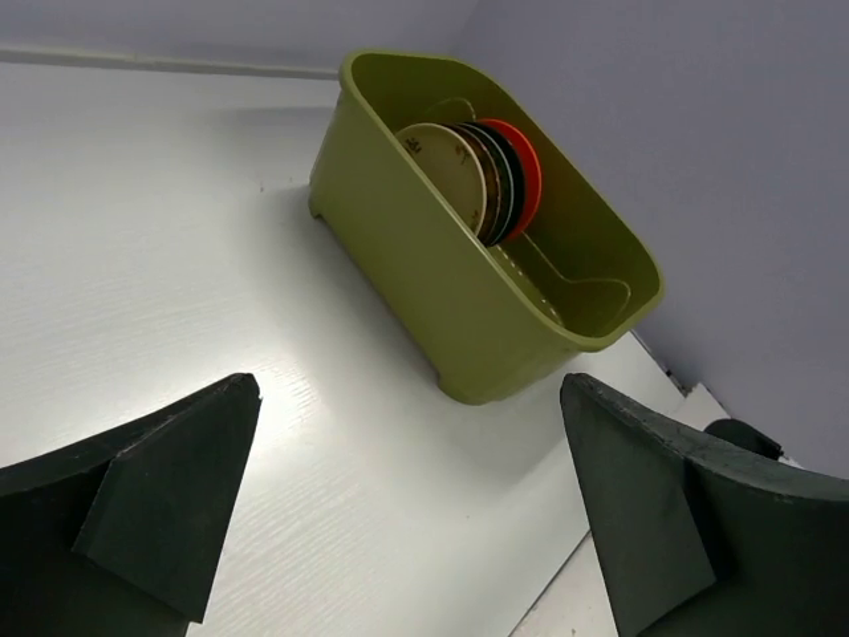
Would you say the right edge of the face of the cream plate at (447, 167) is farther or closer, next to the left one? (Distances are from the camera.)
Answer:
closer
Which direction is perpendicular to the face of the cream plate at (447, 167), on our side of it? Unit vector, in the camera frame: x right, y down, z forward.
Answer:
(-0.54, 0.24, -0.81)
